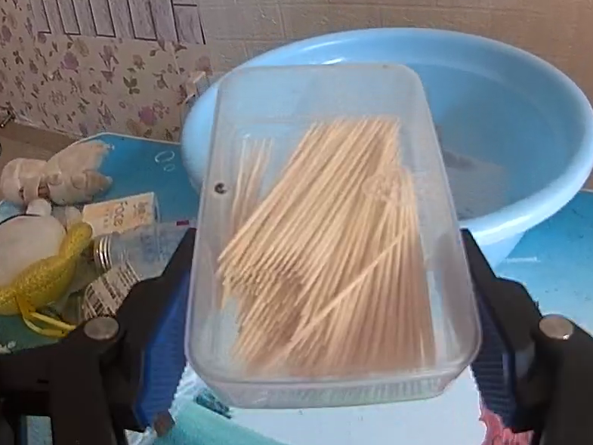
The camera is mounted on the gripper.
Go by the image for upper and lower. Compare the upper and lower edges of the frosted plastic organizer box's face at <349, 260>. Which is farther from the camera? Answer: upper
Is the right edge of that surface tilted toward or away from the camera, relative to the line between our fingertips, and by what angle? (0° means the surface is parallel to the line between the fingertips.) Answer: 5° toward
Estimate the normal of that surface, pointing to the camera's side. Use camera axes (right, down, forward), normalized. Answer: (-0.14, -0.63, -0.76)
